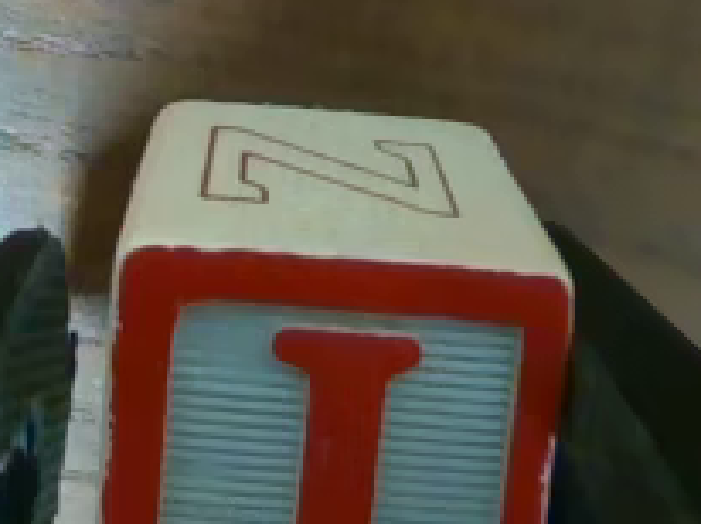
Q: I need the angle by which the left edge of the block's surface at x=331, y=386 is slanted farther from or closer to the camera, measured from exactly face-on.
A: closer to the camera by 4 degrees
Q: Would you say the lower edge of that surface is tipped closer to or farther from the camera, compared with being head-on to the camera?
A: farther from the camera
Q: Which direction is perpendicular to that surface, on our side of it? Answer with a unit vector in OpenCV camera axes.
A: (0.08, 0.42, -0.91)
